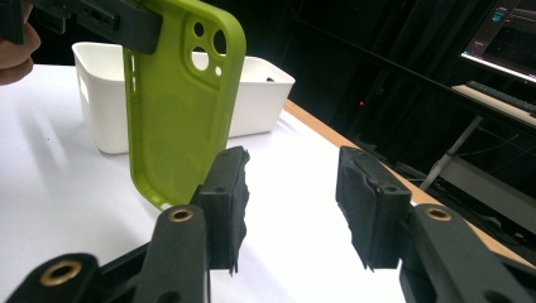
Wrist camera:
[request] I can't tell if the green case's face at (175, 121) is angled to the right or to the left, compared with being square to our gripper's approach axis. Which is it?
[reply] Left
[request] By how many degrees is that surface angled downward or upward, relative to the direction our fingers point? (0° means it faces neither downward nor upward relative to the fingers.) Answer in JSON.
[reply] {"direction": "down", "degrees": 9}
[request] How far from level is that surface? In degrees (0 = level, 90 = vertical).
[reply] 88 degrees
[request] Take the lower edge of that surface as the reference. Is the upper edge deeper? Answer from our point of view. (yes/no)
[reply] No
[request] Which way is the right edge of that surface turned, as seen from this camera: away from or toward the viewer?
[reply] Toward
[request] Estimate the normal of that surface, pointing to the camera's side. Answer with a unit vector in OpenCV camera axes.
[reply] x=-0.47, y=0.39, z=-0.79
